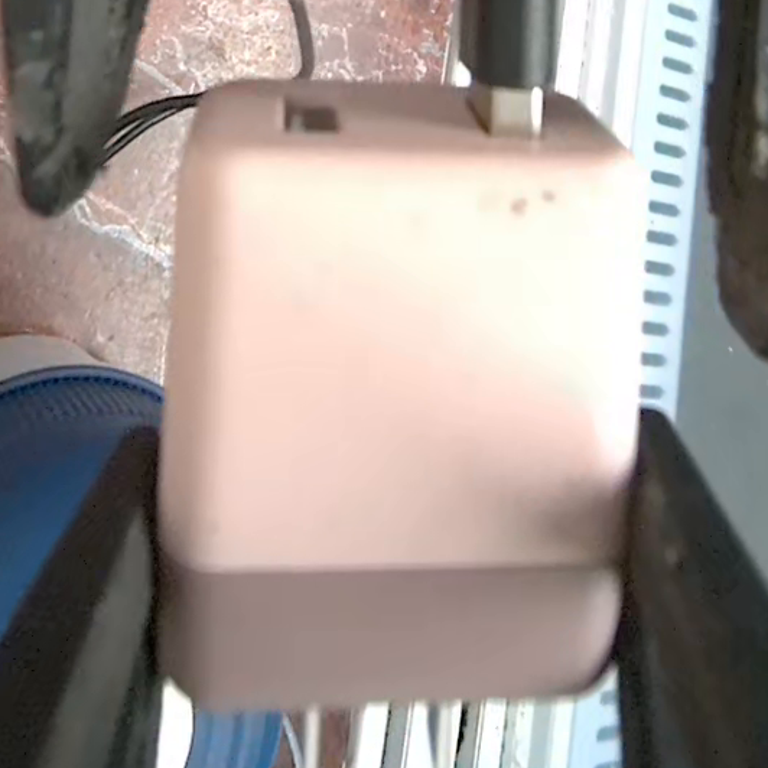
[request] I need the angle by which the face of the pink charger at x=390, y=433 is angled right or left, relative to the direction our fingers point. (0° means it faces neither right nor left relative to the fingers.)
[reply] 4 deg right
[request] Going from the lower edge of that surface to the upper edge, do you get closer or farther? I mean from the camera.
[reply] closer
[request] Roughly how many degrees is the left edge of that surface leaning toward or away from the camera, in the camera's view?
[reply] 5 deg toward the camera
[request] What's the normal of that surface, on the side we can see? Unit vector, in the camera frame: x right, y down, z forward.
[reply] x=0.07, y=0.45, z=-0.89
